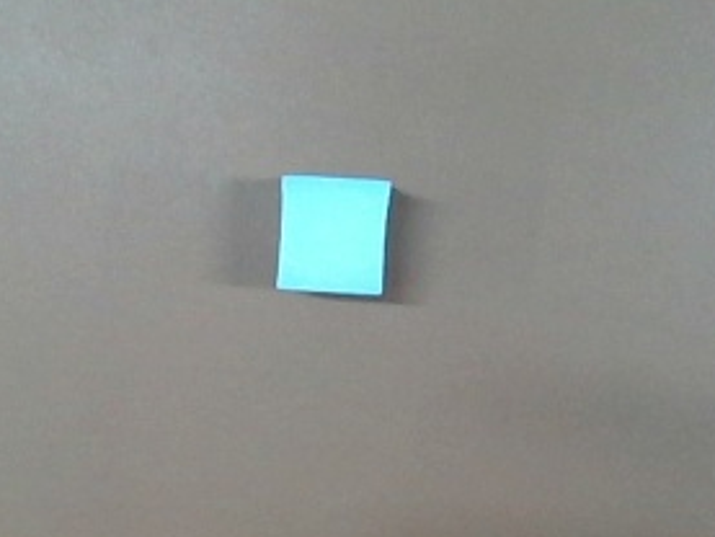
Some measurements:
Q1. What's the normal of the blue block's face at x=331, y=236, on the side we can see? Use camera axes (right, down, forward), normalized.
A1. x=0.04, y=0.00, z=-1.00

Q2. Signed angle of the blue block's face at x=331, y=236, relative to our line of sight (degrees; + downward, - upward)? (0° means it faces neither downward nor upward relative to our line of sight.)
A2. -2

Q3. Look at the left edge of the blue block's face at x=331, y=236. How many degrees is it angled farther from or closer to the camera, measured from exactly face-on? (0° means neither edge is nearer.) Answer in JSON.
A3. {"direction": "closer", "degrees": 1}

